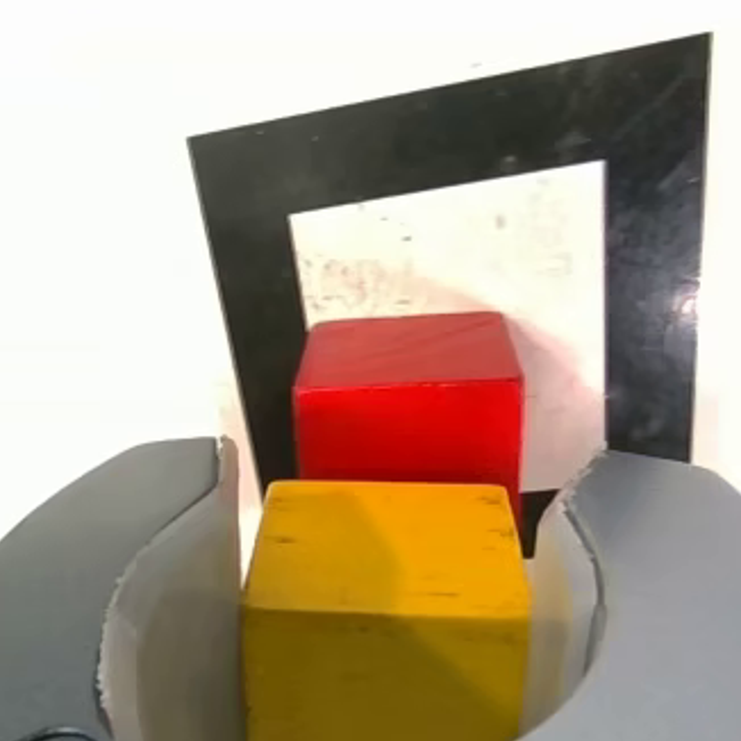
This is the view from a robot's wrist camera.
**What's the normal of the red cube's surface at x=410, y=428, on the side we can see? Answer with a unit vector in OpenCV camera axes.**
x=-0.05, y=0.23, z=-0.97

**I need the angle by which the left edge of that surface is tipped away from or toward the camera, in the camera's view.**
1 degree away from the camera

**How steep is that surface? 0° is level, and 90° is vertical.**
7 degrees

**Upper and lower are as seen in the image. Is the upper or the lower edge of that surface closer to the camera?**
the upper edge

